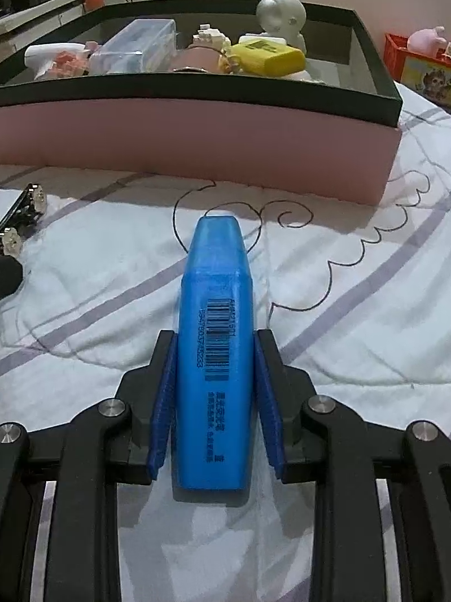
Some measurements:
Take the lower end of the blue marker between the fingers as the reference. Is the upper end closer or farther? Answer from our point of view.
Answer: Farther.
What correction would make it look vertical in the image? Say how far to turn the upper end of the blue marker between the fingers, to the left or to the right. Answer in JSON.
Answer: {"turn": "left", "degrees": 1}
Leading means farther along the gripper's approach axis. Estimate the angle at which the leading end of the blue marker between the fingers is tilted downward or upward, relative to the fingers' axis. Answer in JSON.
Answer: {"direction": "up", "degrees": 41}
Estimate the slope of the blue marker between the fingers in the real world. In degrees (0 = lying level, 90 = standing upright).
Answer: 5°.
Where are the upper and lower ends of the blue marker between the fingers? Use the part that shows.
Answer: (216, 216) and (213, 490)
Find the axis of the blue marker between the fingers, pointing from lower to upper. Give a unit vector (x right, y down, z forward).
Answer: [0.00, -0.89, 0.45]
